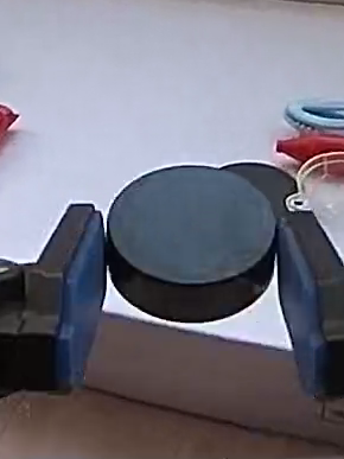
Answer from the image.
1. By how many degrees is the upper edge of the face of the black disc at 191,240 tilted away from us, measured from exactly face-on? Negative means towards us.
37
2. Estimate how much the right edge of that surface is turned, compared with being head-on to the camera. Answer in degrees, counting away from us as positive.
-2
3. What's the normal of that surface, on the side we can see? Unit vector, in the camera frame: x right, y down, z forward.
[-0.04, -0.60, -0.80]
